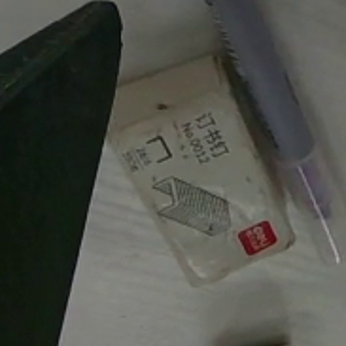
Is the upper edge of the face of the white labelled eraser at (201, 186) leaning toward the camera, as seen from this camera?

Yes

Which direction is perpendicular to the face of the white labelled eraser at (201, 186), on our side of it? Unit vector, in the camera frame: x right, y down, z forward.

(0.12, 0.60, -0.79)

